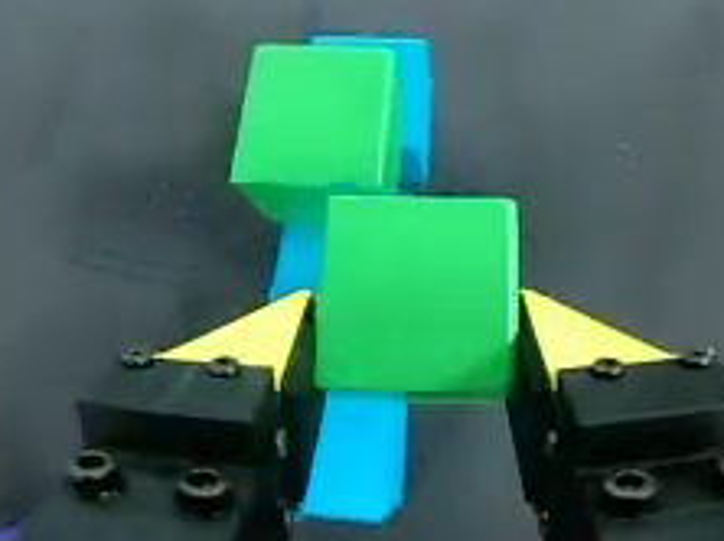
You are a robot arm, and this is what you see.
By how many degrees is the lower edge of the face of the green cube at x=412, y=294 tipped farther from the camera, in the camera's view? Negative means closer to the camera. -9
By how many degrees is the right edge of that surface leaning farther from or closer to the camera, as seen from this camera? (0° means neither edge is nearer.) 3 degrees closer to the camera
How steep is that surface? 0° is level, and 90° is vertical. 2 degrees
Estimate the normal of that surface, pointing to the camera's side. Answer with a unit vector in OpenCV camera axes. (-0.12, -0.19, -0.97)
